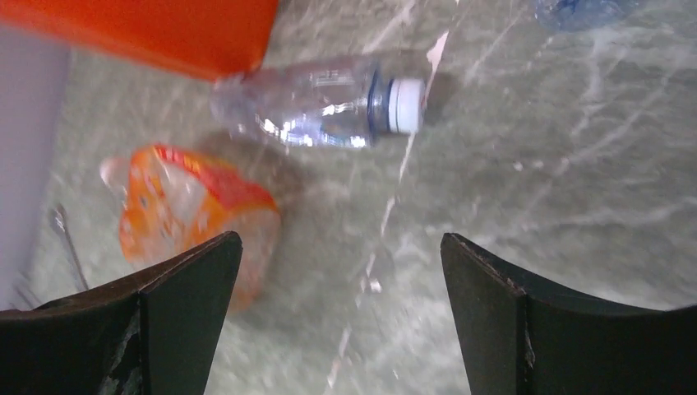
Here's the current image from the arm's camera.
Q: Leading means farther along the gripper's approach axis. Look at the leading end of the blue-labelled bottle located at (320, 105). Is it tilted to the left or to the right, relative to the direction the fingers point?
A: Left
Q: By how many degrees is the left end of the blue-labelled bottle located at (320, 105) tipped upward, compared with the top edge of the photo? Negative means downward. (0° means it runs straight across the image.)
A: -3
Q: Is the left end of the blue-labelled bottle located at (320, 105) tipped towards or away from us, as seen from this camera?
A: Away
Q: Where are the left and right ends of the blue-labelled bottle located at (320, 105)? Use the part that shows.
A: (211, 111) and (424, 99)
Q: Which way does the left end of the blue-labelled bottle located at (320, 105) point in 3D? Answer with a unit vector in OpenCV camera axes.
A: x=-0.87, y=-0.08, z=0.48
